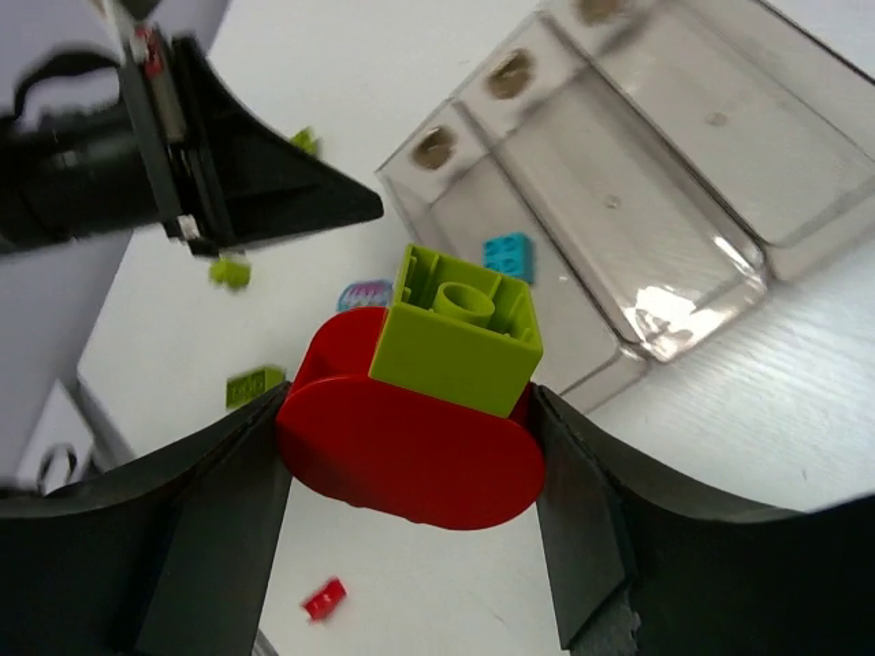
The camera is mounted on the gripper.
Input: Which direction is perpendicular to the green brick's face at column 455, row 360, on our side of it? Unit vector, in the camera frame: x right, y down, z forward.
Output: x=-0.04, y=0.52, z=-0.86
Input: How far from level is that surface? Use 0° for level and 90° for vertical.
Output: 55°
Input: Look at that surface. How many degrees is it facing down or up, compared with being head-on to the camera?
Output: 34° down
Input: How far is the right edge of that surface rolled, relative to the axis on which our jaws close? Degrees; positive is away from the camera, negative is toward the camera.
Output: -2
